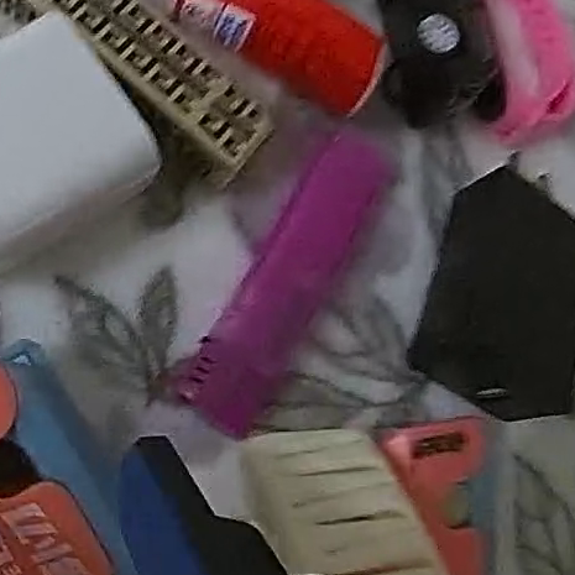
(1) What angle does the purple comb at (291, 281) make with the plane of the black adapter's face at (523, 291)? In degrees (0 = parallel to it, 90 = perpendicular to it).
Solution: 3°.
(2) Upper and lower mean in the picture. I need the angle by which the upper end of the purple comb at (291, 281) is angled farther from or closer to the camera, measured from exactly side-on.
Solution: 26° farther.
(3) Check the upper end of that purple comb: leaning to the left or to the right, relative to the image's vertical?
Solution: Right.
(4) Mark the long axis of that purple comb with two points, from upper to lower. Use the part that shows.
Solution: (369, 135) and (204, 421)
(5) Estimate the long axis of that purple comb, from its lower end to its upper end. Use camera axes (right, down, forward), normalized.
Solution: x=0.47, y=-0.78, z=0.40
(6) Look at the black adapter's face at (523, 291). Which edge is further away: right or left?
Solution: Right.
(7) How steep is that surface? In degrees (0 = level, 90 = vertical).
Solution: 4°.
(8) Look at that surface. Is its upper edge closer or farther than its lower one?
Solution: Farther.
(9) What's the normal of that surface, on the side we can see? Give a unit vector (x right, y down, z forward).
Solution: x=0.44, y=-0.24, z=-0.86
